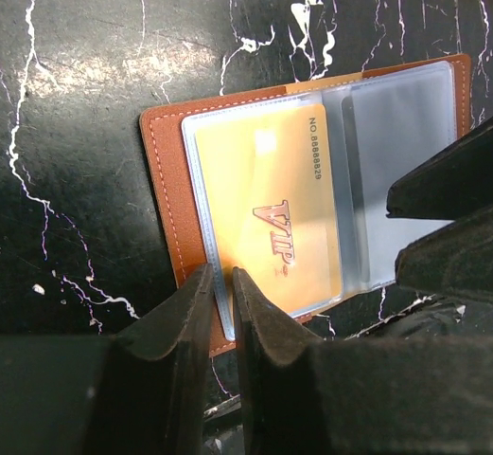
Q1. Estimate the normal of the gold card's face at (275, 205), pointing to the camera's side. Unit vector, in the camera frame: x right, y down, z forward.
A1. x=0.37, y=0.21, z=-0.90

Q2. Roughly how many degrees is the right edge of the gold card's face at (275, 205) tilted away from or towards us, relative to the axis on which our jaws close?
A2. 19° away

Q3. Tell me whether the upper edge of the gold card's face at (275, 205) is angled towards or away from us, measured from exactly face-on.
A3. Towards

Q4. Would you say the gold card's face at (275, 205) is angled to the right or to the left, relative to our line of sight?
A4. Right

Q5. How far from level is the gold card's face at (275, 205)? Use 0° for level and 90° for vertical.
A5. 5°

